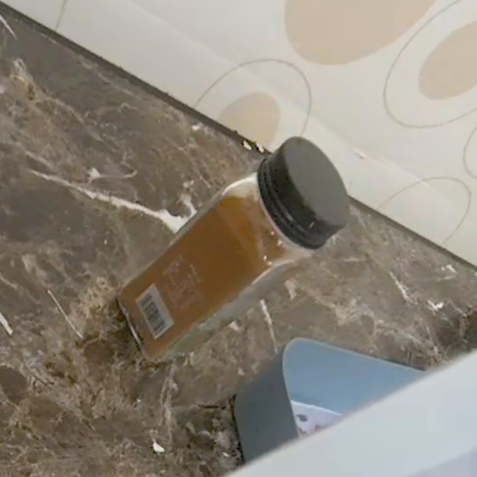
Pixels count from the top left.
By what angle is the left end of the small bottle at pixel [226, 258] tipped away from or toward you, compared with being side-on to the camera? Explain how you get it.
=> Ends: left [132, 337]; right [335, 167]
Axis, right to left (right, down, forward): x=-0.73, y=0.55, z=0.41
Result: away by 26 deg
